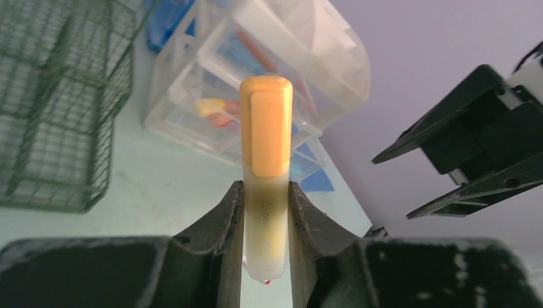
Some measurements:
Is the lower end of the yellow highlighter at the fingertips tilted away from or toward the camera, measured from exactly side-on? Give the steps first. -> Ends: lower (267, 280); upper (266, 75)
Axis, upper to lower (right, down, forward): x=0.00, y=0.90, z=0.43
Result: away
